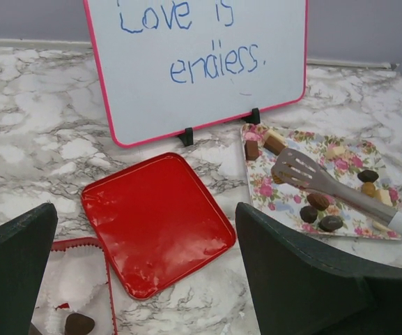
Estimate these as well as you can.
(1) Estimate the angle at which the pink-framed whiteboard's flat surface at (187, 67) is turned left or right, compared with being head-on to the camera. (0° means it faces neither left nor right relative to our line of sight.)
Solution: right by 29°
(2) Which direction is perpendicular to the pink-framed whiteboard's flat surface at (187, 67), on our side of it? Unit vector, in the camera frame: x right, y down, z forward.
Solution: [0.52, 0.27, -0.81]
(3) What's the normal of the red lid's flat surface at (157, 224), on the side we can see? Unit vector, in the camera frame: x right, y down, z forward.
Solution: [0.28, -0.52, -0.80]
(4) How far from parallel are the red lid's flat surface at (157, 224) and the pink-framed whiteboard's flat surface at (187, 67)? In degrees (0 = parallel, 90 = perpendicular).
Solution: 49°
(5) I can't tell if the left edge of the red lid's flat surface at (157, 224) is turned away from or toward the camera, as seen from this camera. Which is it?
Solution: toward
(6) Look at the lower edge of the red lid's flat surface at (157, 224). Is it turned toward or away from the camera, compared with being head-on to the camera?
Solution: toward
